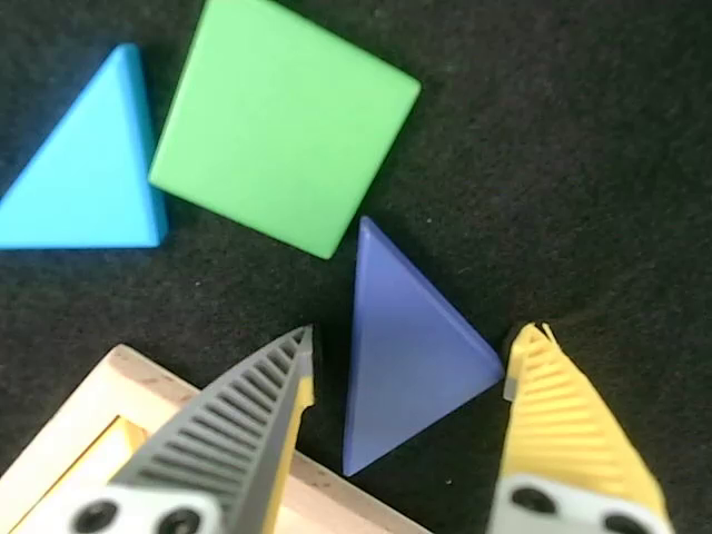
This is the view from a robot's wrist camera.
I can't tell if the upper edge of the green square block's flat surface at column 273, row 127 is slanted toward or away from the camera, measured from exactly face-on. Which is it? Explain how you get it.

Normal (right, down, forward): (0.01, 0.43, -0.90)
Result: toward the camera

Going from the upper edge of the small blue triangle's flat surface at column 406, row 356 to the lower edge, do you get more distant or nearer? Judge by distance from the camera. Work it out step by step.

Normal (right, down, forward): (0.03, 0.41, -0.91)
Result: more distant

